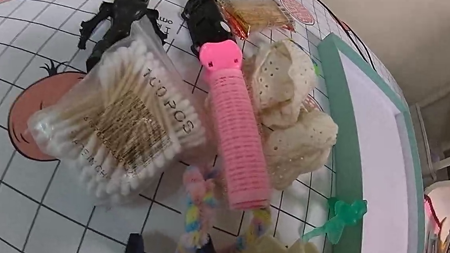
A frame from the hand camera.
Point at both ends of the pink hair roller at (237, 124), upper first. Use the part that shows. (215, 40) and (251, 209)
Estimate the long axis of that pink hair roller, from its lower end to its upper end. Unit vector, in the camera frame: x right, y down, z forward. [-0.15, -0.86, 0.49]
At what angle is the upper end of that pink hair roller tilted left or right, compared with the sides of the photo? Left by 12°.
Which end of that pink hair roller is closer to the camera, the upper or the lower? Lower.
